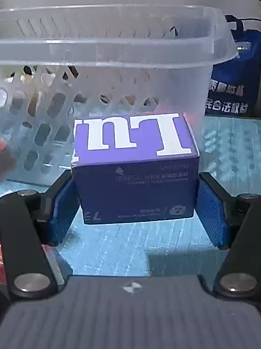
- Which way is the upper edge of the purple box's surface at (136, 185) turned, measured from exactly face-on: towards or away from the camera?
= towards the camera
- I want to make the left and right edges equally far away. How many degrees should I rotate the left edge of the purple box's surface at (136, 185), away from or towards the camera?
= turn it 2° away from the camera
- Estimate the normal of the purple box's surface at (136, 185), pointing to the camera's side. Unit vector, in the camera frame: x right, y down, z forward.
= x=0.01, y=0.48, z=-0.88
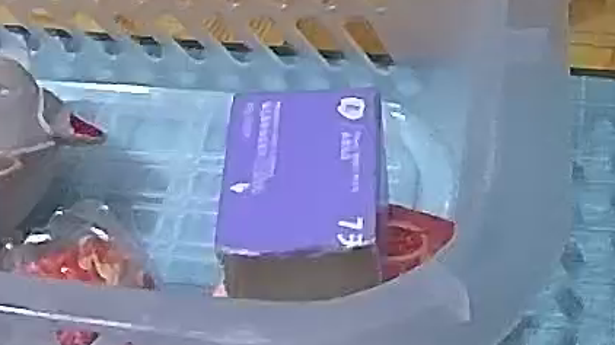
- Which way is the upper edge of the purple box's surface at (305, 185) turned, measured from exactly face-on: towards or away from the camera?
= away from the camera
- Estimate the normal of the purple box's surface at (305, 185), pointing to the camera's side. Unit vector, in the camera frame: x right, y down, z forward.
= x=-0.14, y=-0.64, z=-0.76
